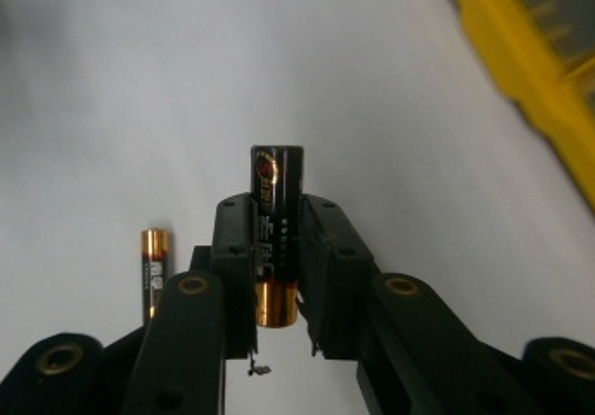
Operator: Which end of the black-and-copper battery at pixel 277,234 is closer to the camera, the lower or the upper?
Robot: upper
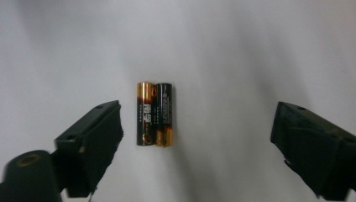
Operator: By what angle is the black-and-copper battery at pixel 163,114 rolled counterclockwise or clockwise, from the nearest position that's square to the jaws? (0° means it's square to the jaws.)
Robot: 2° CCW
